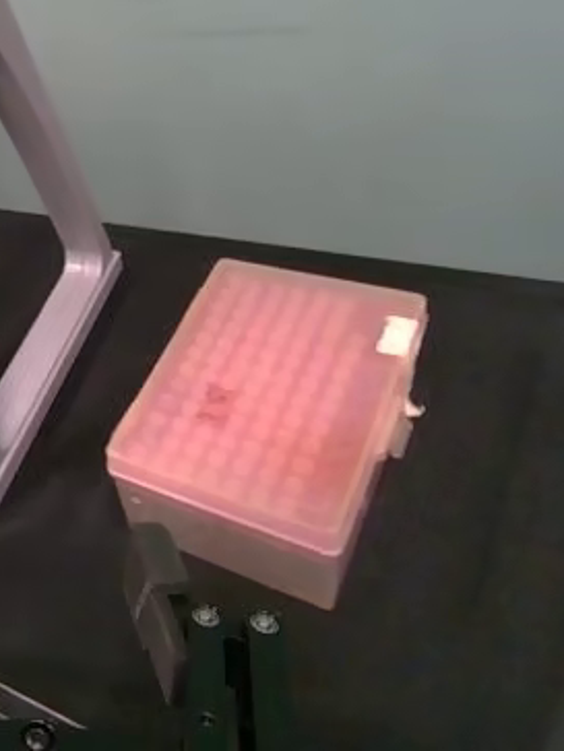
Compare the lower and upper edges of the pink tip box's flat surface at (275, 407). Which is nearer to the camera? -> The lower edge.
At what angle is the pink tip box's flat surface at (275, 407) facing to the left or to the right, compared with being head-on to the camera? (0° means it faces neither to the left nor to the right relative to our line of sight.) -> To the right by 1 degree.
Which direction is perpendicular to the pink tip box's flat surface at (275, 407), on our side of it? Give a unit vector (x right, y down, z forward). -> (0.01, -0.63, -0.78)
